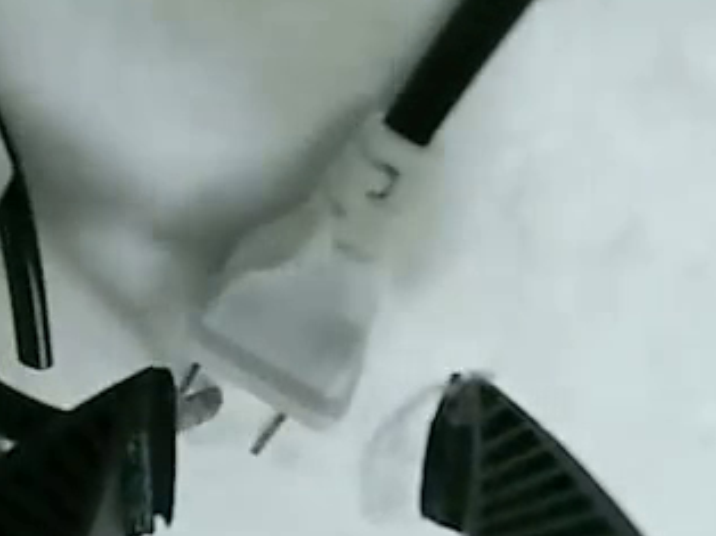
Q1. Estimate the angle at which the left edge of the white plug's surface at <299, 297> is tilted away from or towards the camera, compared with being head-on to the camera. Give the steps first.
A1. Normal (right, down, forward): x=-0.04, y=0.40, z=-0.91
Result: away by 6 degrees

